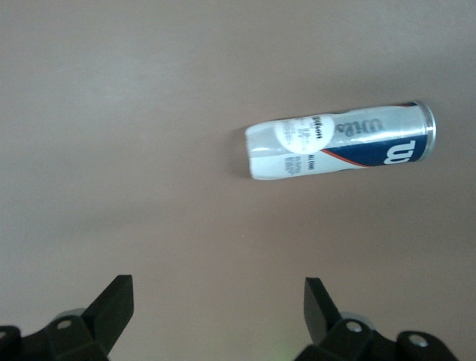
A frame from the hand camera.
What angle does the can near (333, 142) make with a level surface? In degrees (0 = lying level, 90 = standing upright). 1 degree
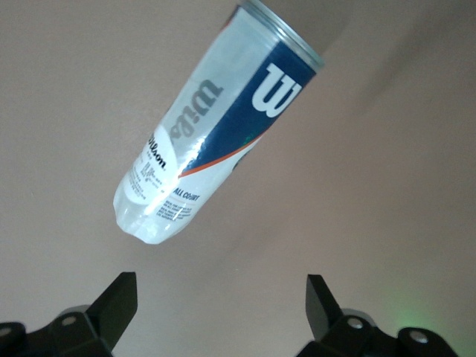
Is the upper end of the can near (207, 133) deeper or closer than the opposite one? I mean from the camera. closer
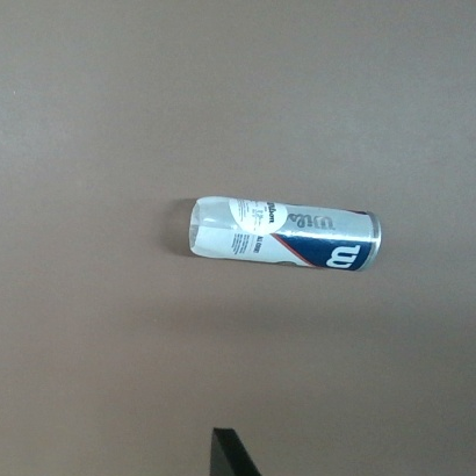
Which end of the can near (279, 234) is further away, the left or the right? right
